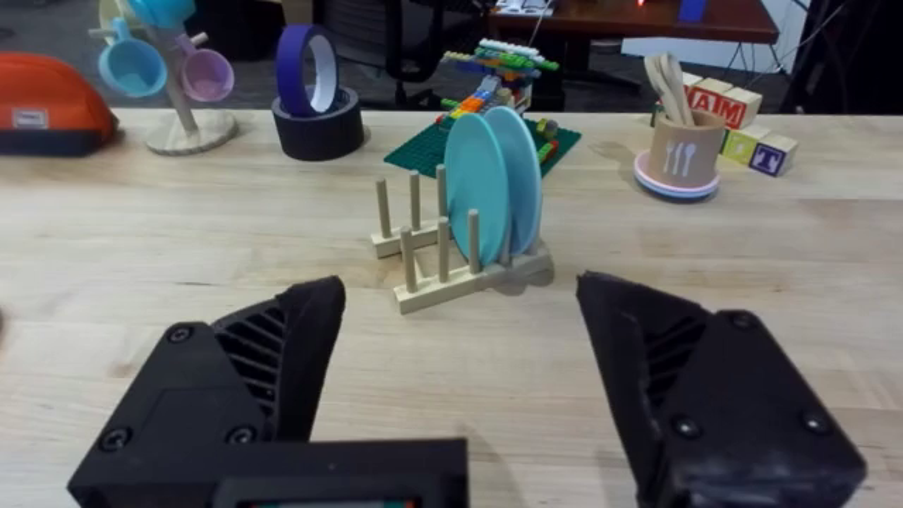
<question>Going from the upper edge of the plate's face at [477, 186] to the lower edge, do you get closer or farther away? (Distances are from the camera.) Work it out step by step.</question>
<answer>Normal (right, down, forward): [-0.94, 0.13, -0.32]
Result: Farther away.</answer>
